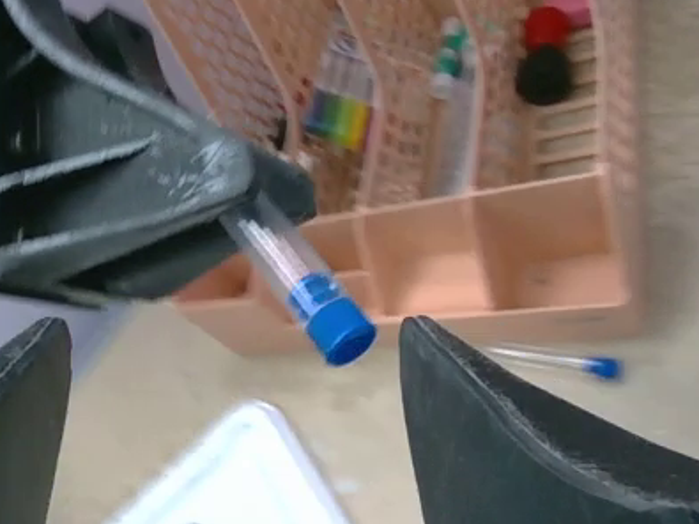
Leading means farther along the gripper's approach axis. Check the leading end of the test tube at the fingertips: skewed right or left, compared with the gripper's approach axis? left
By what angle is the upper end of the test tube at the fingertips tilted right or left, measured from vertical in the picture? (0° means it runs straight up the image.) left by 38 deg
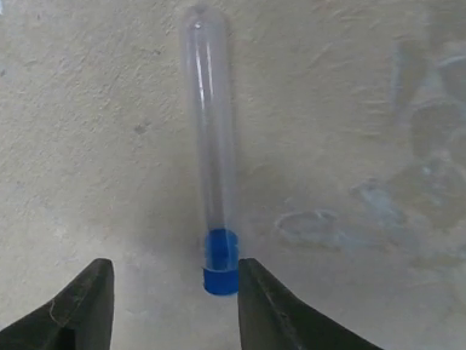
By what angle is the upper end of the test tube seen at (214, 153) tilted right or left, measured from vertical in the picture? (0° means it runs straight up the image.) left by 5 deg
